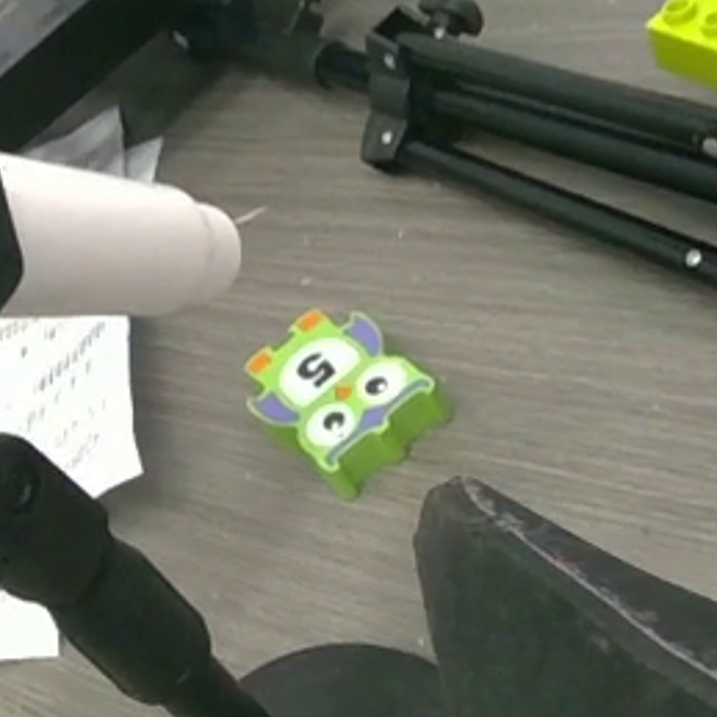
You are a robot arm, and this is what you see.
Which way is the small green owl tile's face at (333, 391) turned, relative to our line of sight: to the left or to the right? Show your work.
Normal (right, down, forward): x=-0.36, y=-0.60, z=-0.71
Result: left

